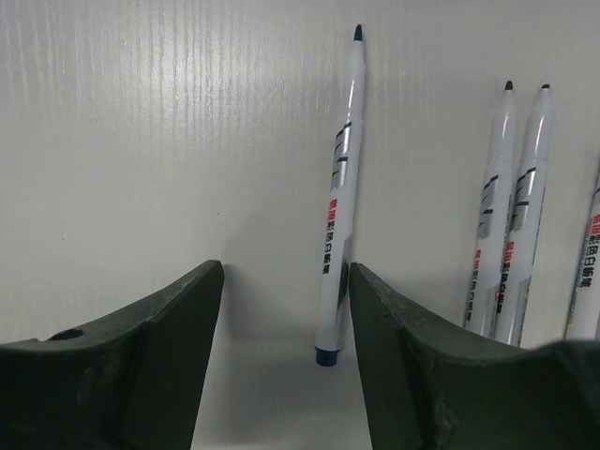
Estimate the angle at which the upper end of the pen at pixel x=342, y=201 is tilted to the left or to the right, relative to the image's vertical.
to the right by 6 degrees
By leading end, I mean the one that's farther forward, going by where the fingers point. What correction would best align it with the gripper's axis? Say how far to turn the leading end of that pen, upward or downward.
turn it downward by 44 degrees
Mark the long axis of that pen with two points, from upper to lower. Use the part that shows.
x=359, y=24 and x=325, y=366
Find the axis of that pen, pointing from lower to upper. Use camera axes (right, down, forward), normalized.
x=0.09, y=-0.99, z=-0.07
